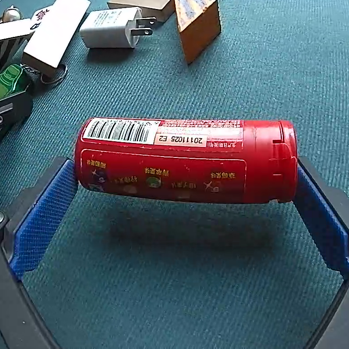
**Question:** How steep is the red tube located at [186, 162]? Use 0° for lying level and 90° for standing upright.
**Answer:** 3 degrees.

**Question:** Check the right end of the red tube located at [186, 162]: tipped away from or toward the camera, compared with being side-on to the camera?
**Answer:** Toward the camera.

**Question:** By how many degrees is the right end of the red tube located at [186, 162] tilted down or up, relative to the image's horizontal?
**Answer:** 4 degrees down.

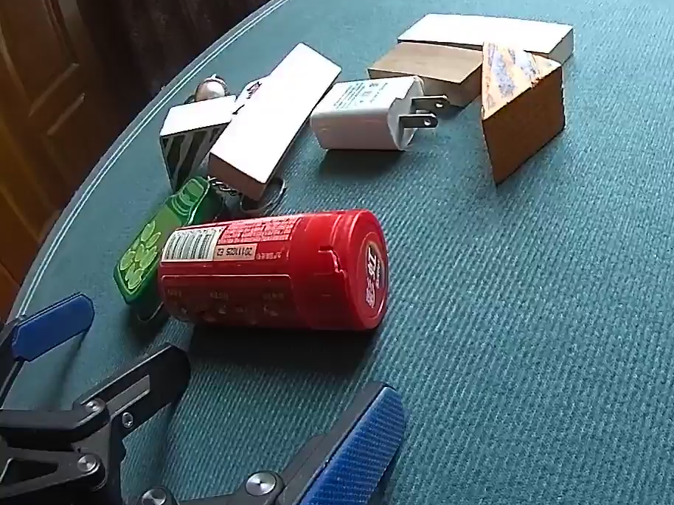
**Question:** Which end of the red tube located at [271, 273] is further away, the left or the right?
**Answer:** The left end.

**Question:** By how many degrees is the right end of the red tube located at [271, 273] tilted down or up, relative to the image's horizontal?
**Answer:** 1 degree up.

